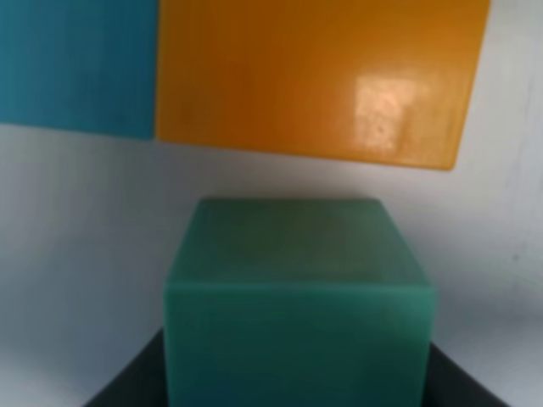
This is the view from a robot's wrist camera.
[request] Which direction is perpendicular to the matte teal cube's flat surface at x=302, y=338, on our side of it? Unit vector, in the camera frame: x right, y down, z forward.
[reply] x=0.03, y=0.35, z=-0.94
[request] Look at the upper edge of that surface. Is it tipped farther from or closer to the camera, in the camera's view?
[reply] Closer to the camera.
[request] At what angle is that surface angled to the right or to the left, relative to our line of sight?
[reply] To the right by 6°.
